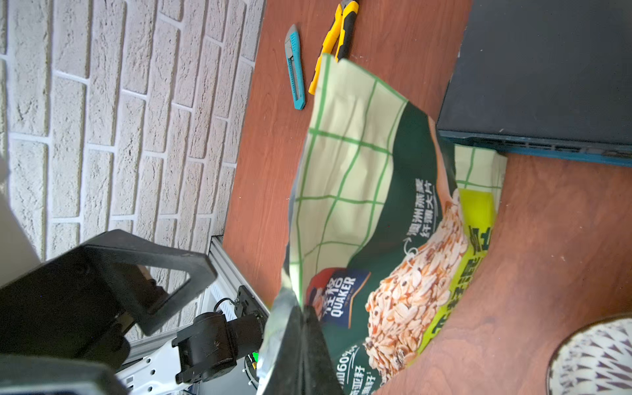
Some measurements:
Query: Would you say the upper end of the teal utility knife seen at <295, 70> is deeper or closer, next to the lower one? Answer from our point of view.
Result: Deeper.
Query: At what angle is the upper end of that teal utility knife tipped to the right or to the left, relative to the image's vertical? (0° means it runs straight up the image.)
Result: Left by 7 degrees.
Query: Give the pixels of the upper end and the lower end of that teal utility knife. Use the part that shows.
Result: <289, 25> and <300, 109>
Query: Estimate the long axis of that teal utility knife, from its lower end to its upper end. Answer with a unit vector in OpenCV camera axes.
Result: x=-0.14, y=-0.98, z=0.15
